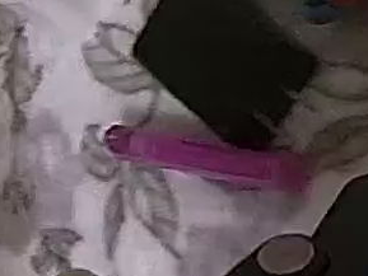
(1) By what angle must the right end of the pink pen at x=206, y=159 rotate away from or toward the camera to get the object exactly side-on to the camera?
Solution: Turn it 36 degrees away from the camera
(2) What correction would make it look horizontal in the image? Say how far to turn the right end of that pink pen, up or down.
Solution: Turn it 11 degrees up
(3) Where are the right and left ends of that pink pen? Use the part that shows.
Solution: x=311, y=178 and x=104, y=137
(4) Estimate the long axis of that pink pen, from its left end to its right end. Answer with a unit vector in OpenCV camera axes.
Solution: (0.79, 0.11, -0.60)
